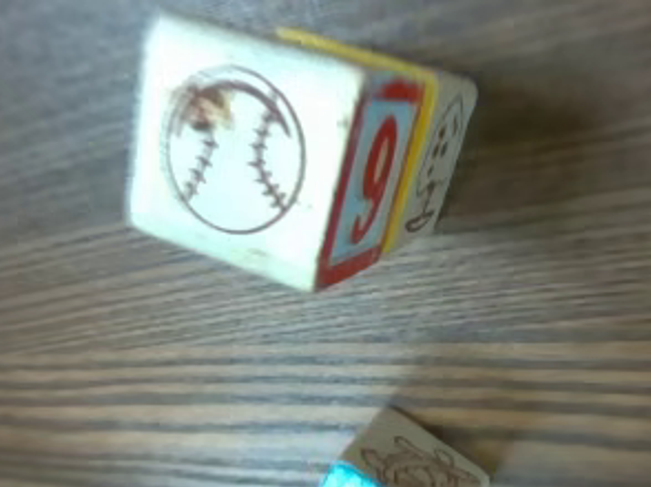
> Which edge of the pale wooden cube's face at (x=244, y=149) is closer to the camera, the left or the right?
The right edge
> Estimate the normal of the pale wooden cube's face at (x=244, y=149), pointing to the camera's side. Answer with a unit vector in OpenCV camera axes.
x=-0.40, y=0.13, z=-0.91
